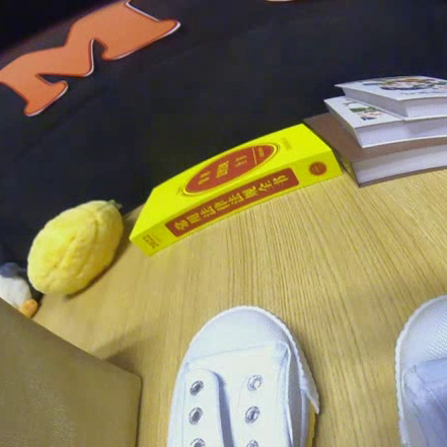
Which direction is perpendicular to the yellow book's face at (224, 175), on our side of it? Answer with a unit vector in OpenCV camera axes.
x=-0.51, y=-0.74, z=-0.44
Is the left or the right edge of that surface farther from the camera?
Left.
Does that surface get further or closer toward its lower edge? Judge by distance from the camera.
Closer.
